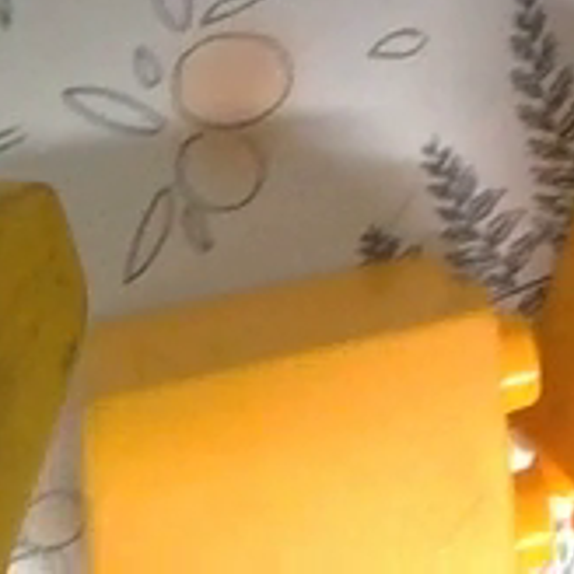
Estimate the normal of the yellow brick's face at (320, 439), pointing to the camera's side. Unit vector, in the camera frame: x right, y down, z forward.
(0.07, 0.19, -0.98)

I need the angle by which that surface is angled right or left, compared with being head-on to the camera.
6° right

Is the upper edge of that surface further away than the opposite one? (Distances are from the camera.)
No

